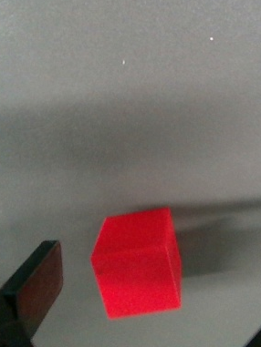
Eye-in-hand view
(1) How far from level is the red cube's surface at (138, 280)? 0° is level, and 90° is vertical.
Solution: 2°
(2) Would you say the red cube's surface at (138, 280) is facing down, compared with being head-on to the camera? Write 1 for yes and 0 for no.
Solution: 1
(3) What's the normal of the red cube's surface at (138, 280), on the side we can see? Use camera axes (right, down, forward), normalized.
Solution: [-0.11, 0.33, -0.94]
